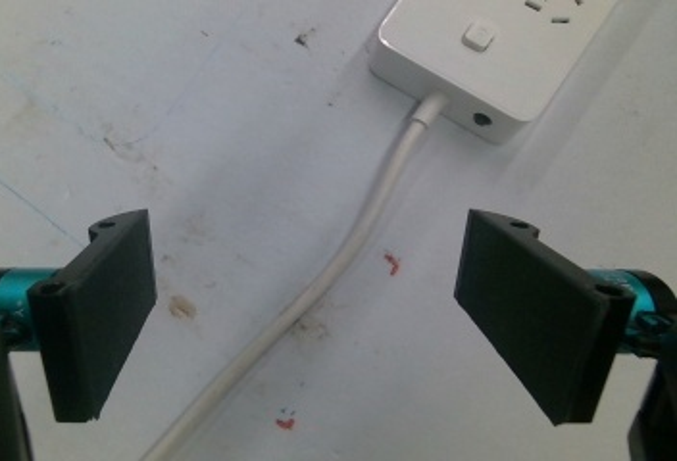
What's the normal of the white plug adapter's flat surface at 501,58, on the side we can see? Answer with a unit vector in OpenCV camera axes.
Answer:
x=0.05, y=-0.16, z=-0.99
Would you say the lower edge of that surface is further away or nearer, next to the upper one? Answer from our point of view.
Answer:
Nearer
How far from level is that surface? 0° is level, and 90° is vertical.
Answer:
1°
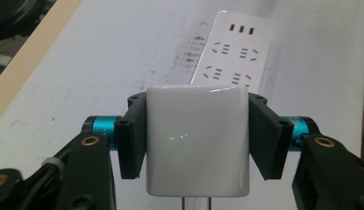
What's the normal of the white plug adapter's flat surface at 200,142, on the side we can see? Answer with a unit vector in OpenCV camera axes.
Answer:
x=-0.03, y=-0.07, z=-1.00
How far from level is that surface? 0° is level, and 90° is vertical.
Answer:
19°
